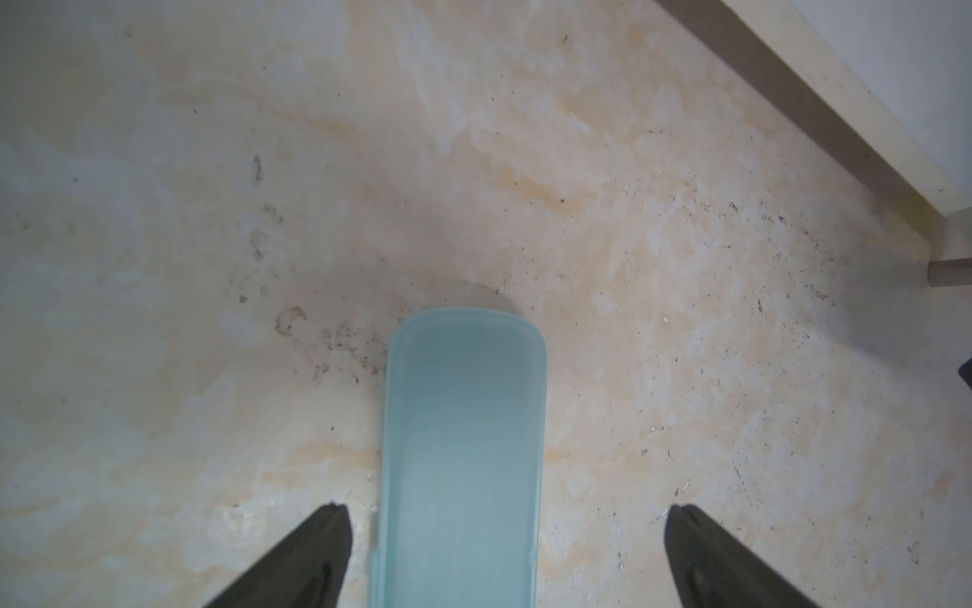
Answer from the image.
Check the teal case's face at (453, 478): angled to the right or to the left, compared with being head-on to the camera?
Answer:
Right
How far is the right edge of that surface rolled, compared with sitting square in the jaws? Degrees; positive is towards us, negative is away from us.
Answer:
-20
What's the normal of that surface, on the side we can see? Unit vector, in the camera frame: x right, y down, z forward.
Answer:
[0.31, 0.00, -0.95]
